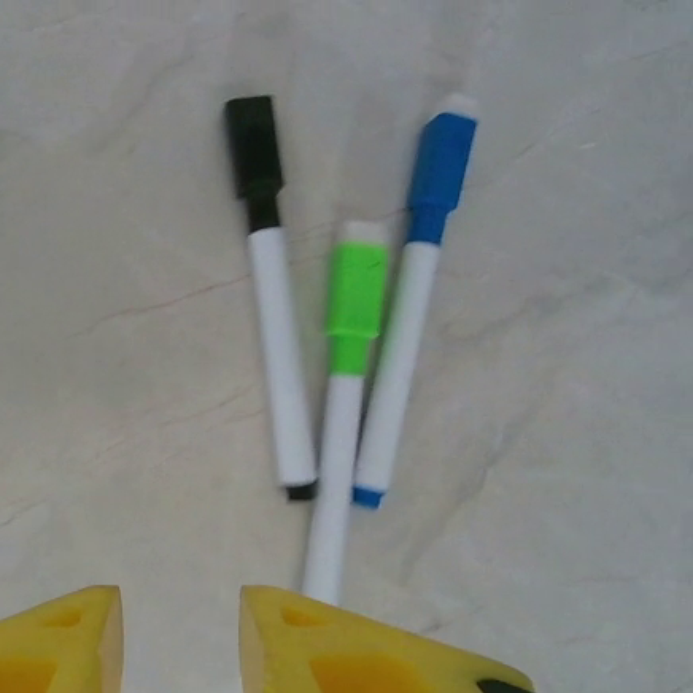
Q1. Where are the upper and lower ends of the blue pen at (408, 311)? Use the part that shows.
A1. (454, 94) and (366, 507)

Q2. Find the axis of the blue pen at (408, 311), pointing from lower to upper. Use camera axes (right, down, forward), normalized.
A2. (0.20, -0.98, 0.10)

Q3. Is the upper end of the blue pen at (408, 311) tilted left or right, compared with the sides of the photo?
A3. Right

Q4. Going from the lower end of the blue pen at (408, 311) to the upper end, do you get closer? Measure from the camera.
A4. Nope

